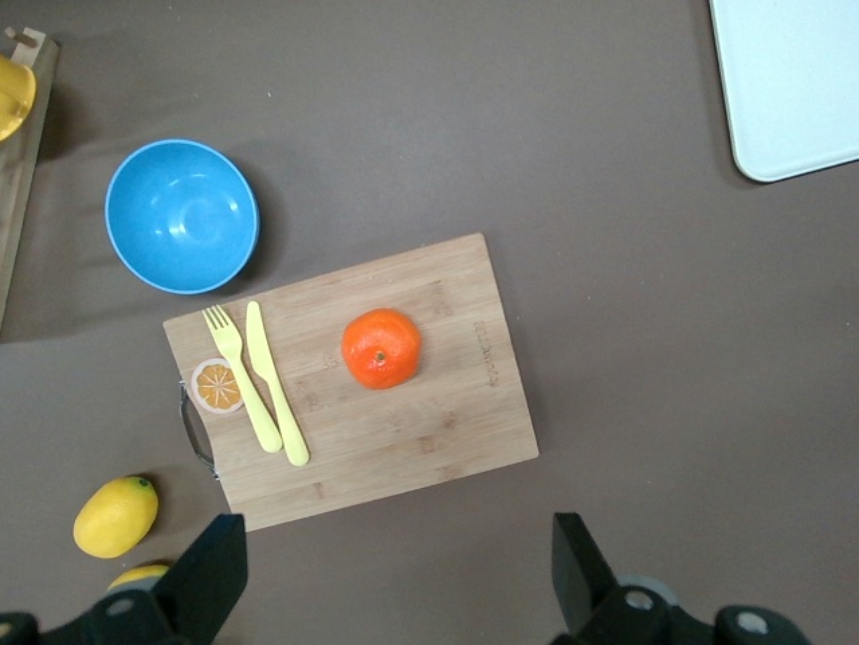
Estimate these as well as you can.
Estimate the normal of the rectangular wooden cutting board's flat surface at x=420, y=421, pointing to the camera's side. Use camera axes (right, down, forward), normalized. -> (0.00, 0.15, -0.99)
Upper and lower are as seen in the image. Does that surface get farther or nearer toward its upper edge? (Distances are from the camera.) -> Nearer
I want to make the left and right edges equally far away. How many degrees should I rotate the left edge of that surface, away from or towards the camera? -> Turn it towards the camera by 1°
